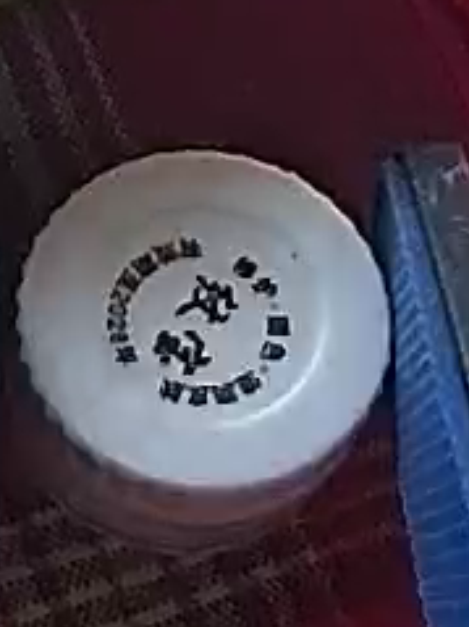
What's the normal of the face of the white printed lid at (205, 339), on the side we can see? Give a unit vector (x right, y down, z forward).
x=0.10, y=-0.24, z=-0.97

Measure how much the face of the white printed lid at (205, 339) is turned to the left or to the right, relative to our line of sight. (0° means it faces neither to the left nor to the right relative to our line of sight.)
5 degrees to the right

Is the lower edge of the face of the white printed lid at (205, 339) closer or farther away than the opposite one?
closer

